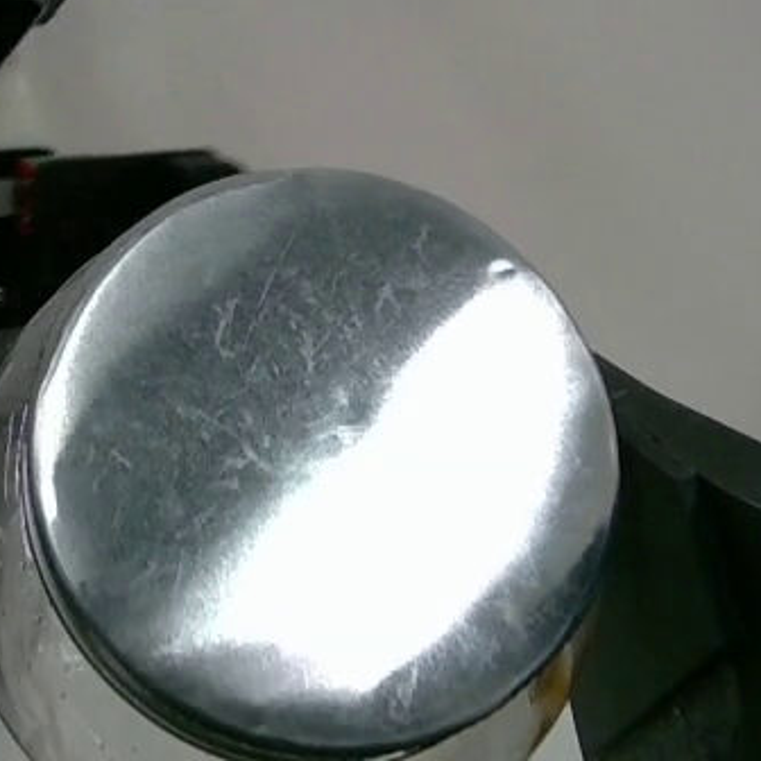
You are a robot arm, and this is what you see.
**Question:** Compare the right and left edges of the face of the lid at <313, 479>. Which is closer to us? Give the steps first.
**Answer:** Normal (right, down, forward): x=0.23, y=-0.33, z=-0.91
Result: the left edge

